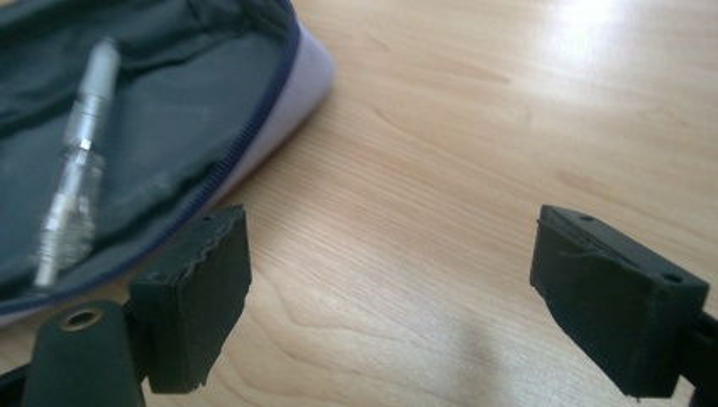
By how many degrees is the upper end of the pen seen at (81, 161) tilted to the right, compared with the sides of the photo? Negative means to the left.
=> 11
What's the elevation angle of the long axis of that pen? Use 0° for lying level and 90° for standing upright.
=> 0°.
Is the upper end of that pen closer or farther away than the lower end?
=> Farther away.
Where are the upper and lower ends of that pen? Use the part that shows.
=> (105, 37) and (57, 287)
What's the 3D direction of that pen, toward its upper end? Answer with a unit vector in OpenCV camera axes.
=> [-0.26, -0.81, 0.52]
